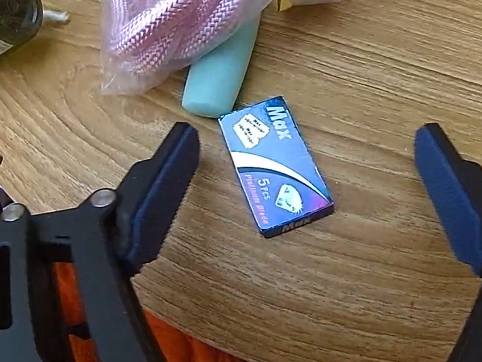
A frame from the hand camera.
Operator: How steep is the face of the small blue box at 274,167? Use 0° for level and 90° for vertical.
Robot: 1°
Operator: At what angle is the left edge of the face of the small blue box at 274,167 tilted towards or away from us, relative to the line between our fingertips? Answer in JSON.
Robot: {"direction": "none", "degrees": 0}
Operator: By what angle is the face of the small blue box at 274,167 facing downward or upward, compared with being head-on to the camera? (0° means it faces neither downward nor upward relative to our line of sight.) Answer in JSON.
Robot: {"direction": "up", "degrees": 20}
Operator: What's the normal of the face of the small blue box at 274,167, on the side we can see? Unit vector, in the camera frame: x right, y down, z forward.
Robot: [-0.16, -0.31, -0.94]
